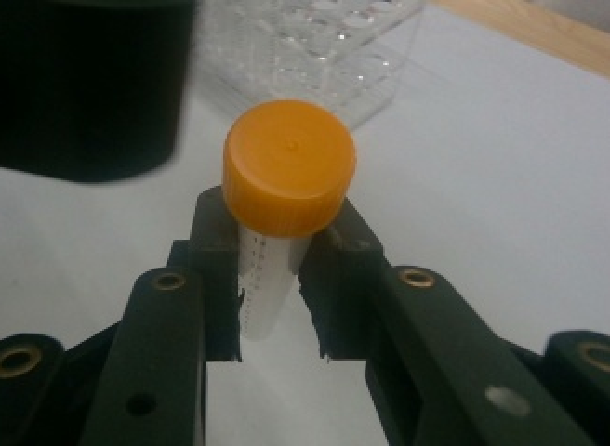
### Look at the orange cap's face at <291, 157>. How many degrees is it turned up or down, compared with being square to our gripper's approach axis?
Up by 43°

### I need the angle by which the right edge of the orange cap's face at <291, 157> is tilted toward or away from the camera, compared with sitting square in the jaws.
Away by 1°

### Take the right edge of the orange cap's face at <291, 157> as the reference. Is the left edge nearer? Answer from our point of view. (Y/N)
Y

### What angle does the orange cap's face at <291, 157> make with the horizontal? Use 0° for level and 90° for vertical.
9°

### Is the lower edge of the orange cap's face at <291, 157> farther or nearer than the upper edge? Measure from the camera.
Nearer

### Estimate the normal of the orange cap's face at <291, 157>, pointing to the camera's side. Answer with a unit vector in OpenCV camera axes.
[0.18, -0.42, -0.89]

